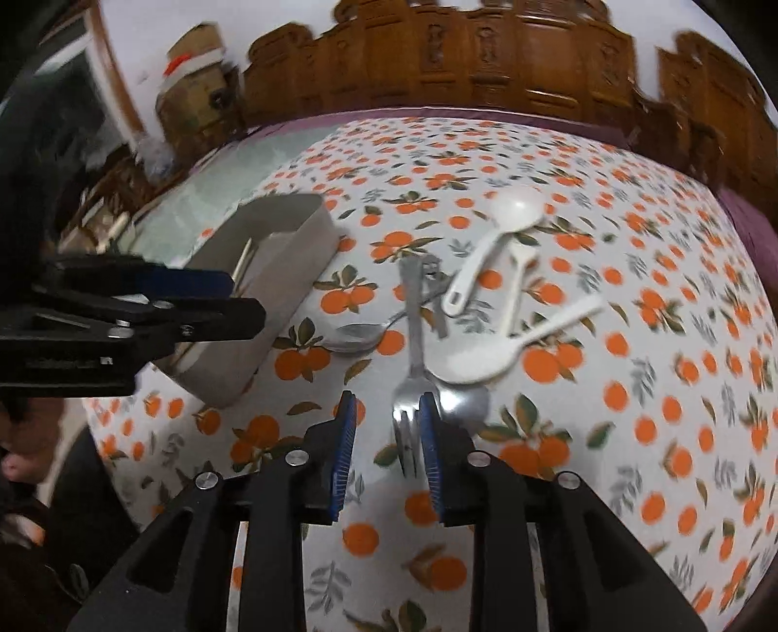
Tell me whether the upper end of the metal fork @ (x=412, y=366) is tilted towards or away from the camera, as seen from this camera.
Away from the camera.
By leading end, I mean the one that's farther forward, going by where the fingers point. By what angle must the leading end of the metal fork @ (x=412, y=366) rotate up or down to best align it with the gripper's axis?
Turn it 39° down.
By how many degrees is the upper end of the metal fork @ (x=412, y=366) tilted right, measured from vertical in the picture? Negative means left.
3
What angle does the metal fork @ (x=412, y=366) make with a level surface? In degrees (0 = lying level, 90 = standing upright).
1°.
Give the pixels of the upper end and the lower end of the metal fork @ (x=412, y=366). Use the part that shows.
(x=417, y=256) and (x=404, y=475)
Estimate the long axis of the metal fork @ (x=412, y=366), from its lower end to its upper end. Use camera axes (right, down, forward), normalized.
x=0.09, y=-0.78, z=0.62
